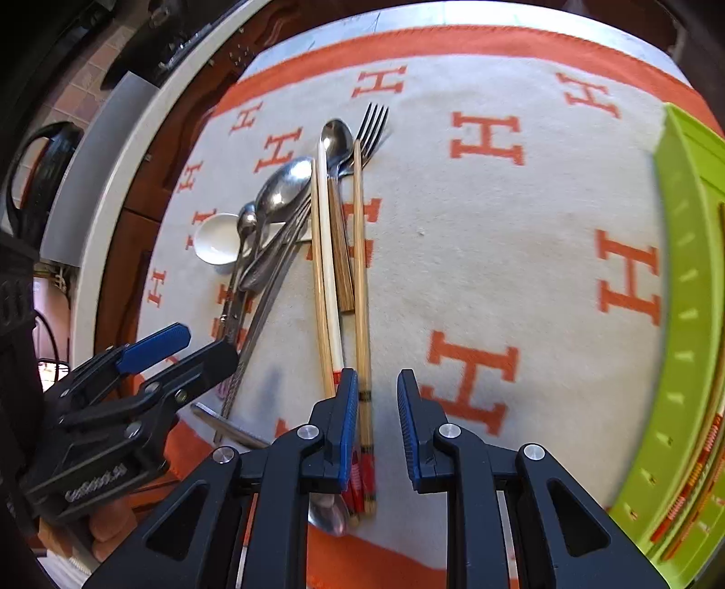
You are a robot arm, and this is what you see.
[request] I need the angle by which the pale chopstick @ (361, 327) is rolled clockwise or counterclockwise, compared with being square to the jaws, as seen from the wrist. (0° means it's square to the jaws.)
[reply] Counterclockwise by 3°
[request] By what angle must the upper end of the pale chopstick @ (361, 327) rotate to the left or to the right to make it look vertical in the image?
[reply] Turn it to the right by 2°
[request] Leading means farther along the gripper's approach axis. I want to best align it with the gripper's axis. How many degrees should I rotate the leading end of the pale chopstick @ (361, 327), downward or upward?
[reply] Turn it downward by 68°
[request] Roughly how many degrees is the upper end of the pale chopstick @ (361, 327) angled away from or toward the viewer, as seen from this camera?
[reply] Away from the viewer by 7°
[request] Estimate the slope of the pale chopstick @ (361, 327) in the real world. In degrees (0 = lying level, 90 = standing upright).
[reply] 1°
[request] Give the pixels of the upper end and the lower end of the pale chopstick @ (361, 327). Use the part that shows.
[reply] (357, 139) and (370, 514)
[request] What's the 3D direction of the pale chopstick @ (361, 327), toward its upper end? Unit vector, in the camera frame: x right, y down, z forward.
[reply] [-0.03, -0.98, 0.19]
